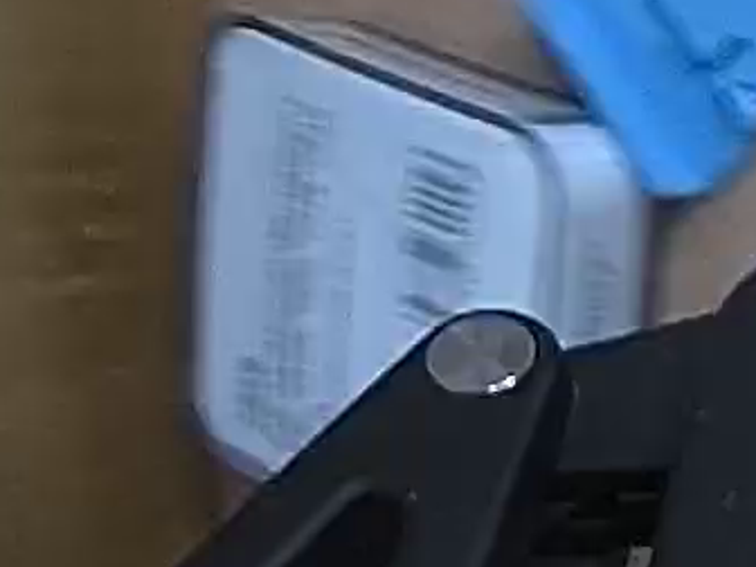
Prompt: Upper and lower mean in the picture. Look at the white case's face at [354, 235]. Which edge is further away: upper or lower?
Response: the lower edge

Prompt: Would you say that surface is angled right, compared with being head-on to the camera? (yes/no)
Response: no

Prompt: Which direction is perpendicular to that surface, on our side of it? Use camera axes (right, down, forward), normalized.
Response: [-0.70, 0.15, -0.70]

